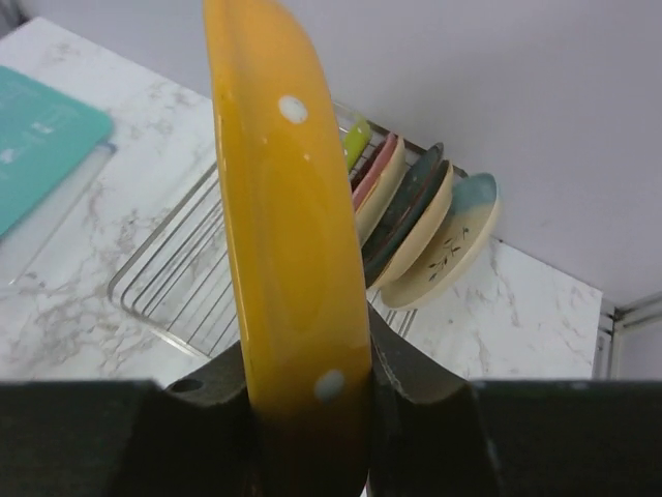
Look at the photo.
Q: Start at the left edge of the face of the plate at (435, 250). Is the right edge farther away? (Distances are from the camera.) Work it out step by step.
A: Normal (right, down, forward): [-0.75, -0.57, -0.34]
Result: No
